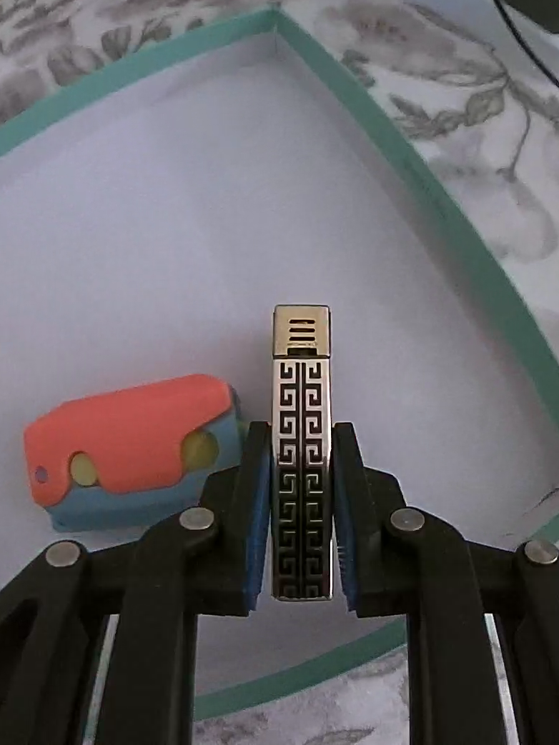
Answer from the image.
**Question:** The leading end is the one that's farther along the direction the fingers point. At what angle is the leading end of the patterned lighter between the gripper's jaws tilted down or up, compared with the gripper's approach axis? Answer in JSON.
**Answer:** {"direction": "up", "degrees": 55}

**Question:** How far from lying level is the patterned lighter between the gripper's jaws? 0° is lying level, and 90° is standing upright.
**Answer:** 3 degrees

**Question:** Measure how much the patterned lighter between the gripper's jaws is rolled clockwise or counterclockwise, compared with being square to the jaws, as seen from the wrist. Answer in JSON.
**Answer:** {"direction": "clockwise", "degrees": 1}

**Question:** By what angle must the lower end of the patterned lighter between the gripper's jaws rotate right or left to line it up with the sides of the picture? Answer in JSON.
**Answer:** {"turn": "right", "degrees": 1}

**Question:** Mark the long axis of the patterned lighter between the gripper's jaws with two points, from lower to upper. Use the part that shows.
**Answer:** 300,600 and 304,305

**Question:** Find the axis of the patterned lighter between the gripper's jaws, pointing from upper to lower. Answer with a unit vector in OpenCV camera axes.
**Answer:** x=-0.02, y=0.97, z=-0.23

